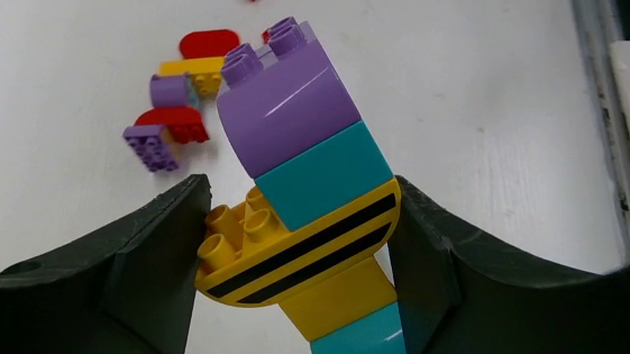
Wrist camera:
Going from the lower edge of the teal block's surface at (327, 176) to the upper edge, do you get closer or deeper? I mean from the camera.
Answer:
closer
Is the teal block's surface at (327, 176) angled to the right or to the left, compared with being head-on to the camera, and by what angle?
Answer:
right by 9 degrees
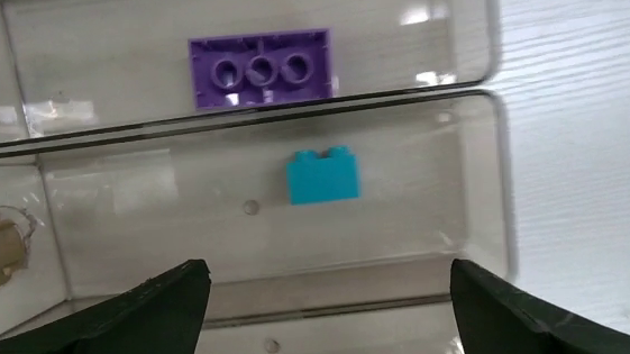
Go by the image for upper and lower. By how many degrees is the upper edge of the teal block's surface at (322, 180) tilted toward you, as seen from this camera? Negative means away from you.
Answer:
8
